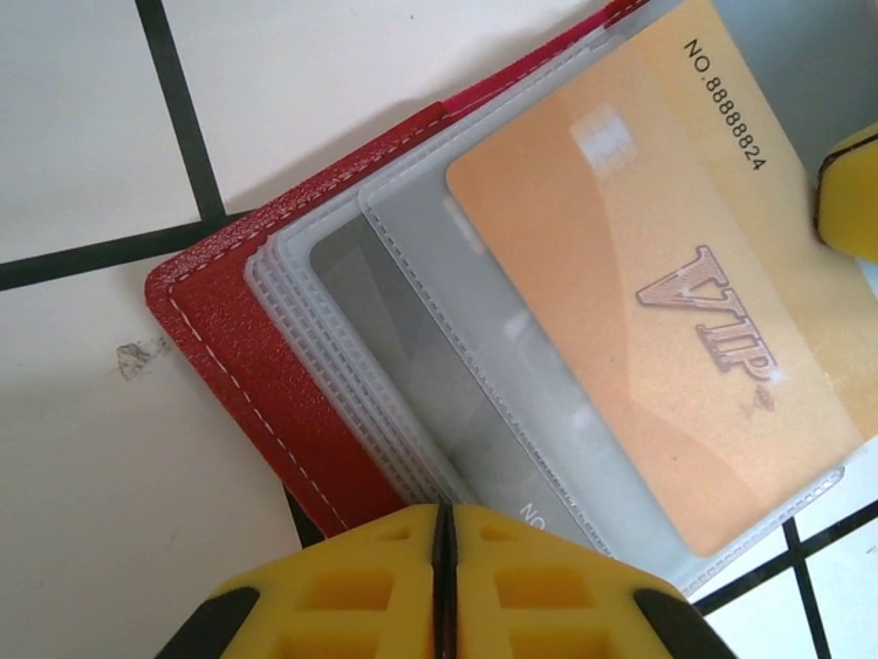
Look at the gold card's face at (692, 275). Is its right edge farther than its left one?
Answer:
yes
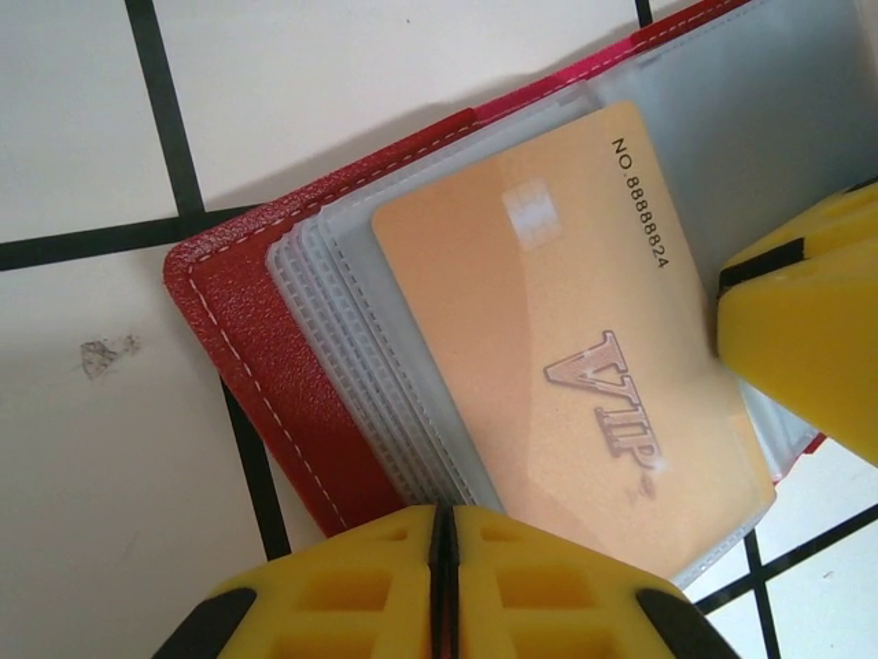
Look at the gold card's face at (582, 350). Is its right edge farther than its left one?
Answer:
yes
